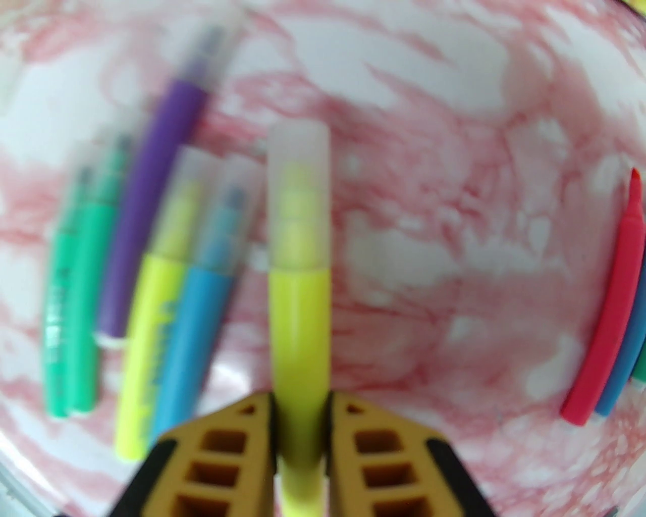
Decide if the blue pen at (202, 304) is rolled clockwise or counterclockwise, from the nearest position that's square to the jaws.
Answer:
Clockwise
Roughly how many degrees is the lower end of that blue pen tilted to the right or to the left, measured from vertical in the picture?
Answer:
To the left by 16 degrees
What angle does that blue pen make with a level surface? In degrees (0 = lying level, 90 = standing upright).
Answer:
3 degrees
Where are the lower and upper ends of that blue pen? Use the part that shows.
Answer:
(166, 447) and (251, 159)
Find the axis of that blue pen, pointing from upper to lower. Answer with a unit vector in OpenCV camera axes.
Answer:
x=-0.33, y=0.94, z=0.03
